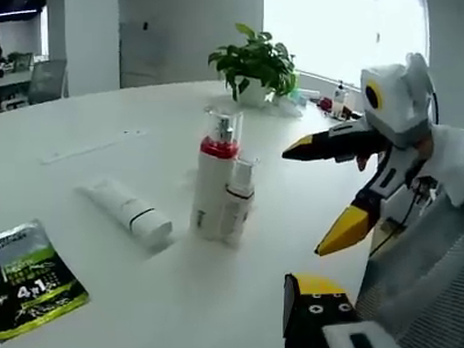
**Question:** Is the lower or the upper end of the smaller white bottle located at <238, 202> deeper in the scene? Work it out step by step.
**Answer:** Ends: upper <246, 159>; lower <228, 244>
Axis, lower to upper (right, down, forward): [0.14, -0.88, -0.45]
Result: The lower end.

